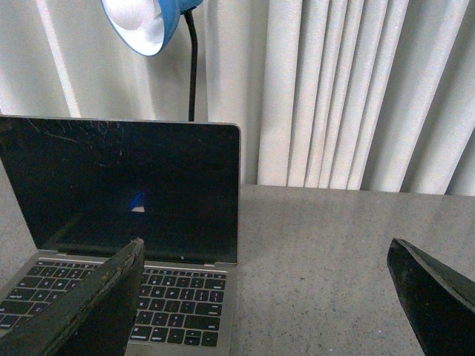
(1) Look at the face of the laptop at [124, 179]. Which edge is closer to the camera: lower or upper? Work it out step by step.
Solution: Normal (right, down, forward): (-0.07, 0.53, -0.85)
Result: upper
